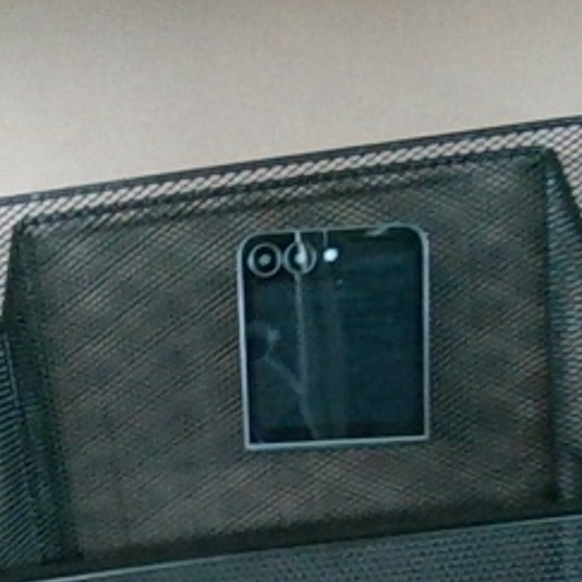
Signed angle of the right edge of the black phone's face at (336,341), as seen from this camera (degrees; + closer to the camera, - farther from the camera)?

-6

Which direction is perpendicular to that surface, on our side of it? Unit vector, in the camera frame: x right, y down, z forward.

[0.05, -0.03, -1.00]

